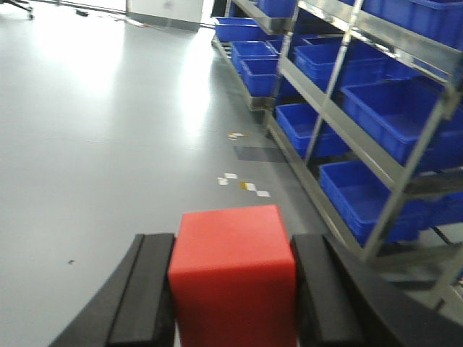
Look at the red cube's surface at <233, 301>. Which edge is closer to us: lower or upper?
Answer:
Upper
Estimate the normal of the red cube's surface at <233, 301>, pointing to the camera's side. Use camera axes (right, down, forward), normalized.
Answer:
[0.03, 0.40, -0.91]
